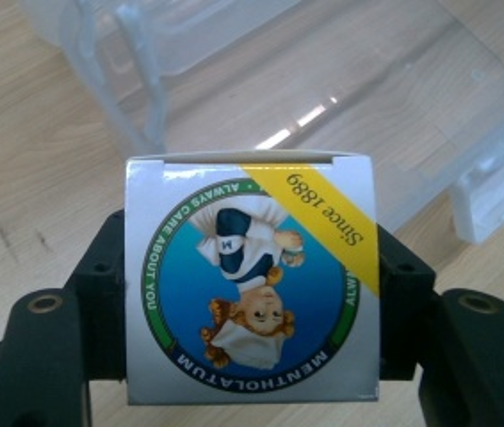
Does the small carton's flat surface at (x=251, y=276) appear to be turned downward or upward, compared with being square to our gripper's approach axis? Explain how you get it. Normal (right, down, forward): x=0.13, y=-0.05, z=-0.99
Fingers: x=-0.14, y=-0.32, z=0.94
Result: up
